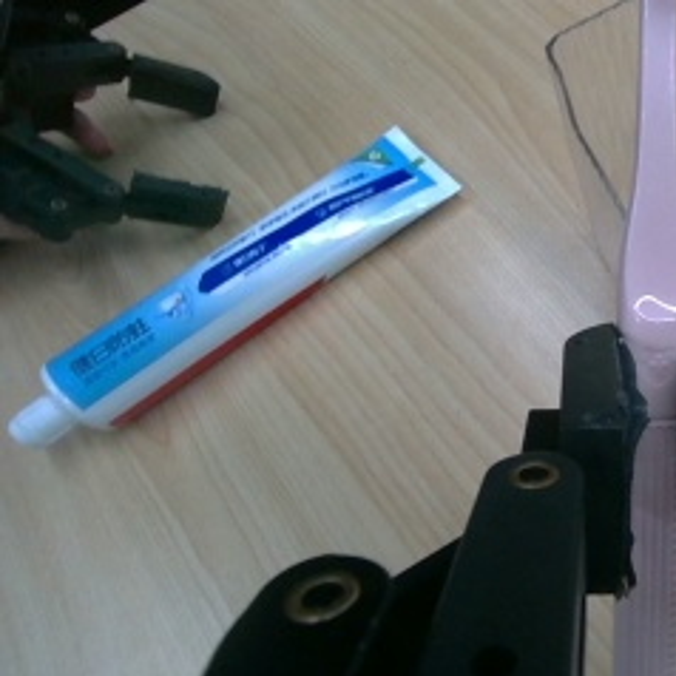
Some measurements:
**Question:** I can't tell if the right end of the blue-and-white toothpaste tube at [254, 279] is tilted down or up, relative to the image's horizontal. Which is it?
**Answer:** Up.

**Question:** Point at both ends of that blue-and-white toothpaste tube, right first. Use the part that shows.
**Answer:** [437, 155] and [17, 439]

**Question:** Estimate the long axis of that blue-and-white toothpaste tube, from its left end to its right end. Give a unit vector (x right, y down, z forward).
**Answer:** (0.78, -0.63, 0.02)

